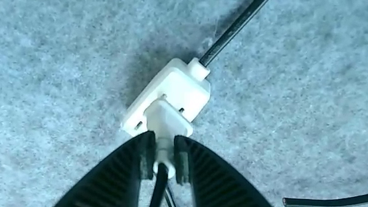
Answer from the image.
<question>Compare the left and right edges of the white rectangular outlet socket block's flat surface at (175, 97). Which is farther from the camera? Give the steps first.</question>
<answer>Normal (right, down, forward): (-0.15, 0.43, -0.89)
Result: The left edge</answer>
